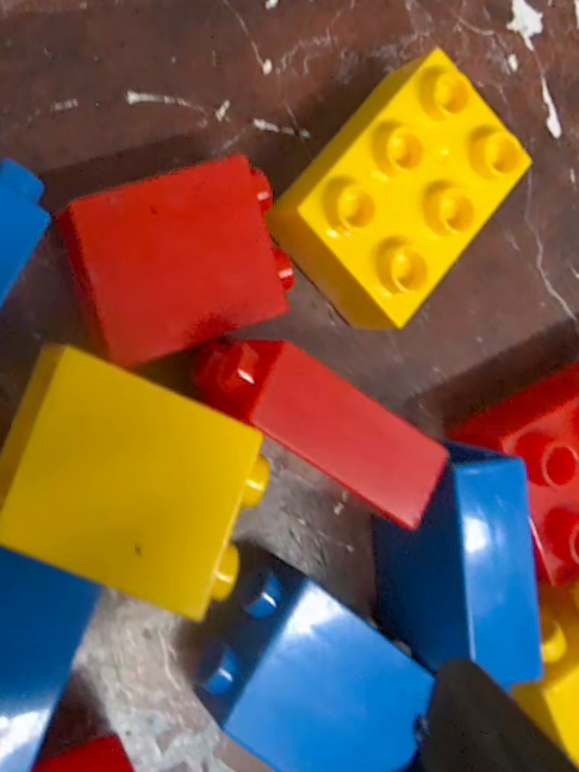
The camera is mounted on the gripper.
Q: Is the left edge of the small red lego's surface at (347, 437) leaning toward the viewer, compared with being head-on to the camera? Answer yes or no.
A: yes
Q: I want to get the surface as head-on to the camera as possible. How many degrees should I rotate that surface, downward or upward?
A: turn it up by 7 degrees
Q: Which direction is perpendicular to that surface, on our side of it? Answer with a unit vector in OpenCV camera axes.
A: x=0.39, y=0.06, z=-0.92
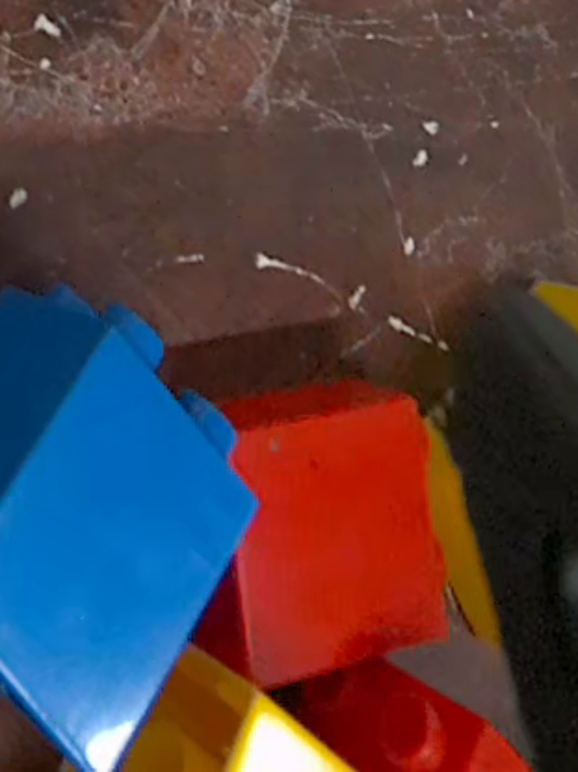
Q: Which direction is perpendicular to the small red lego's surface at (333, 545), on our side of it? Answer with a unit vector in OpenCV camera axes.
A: x=0.61, y=0.19, z=-0.77
